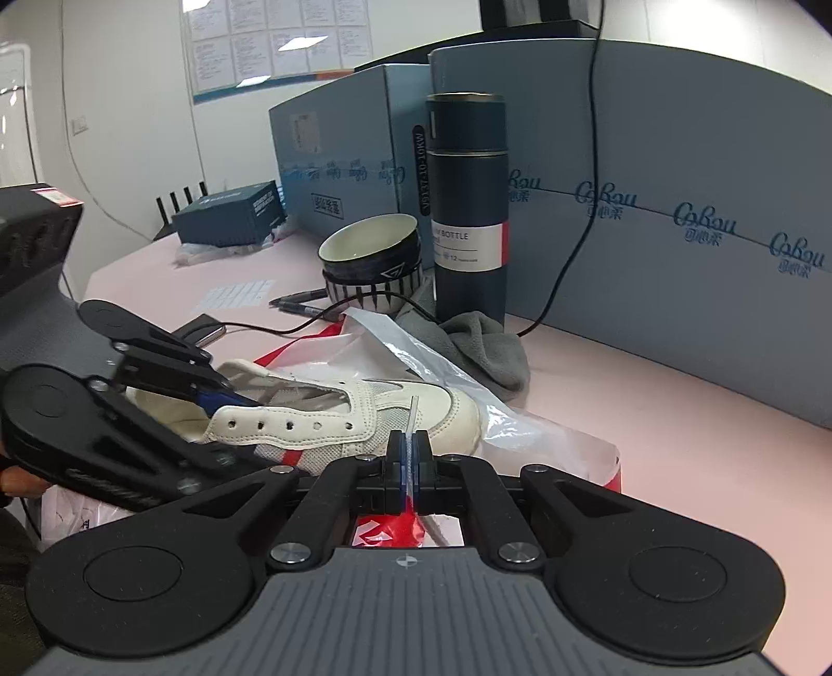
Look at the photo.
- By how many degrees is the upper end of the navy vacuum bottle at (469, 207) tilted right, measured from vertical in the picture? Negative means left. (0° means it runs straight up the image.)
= -1
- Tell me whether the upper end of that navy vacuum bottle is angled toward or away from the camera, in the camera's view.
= Toward the camera
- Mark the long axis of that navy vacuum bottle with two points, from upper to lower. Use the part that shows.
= (464, 92) and (470, 323)
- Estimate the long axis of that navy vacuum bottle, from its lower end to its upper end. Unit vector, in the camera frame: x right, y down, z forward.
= (-0.06, -0.84, -0.54)
